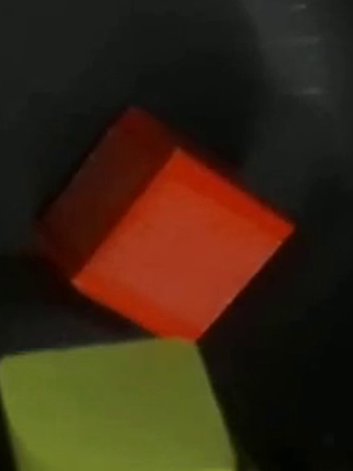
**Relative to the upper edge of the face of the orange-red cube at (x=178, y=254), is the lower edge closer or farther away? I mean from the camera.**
farther away

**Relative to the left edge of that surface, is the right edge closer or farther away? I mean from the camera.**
farther away

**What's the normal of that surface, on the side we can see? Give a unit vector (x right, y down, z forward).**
x=0.32, y=0.42, z=-0.85

